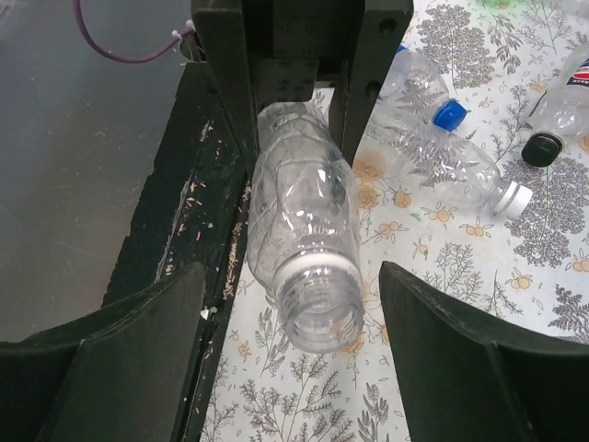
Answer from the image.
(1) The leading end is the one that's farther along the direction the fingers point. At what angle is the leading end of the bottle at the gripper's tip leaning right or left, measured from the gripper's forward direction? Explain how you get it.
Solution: Ends: upper [289, 101]; lower [321, 353]
Axis, lower to upper (right, down, forward): x=-0.08, y=-0.76, z=0.65
Fingers: x=0.01, y=-0.76, z=0.65
Result: Left by 5 degrees
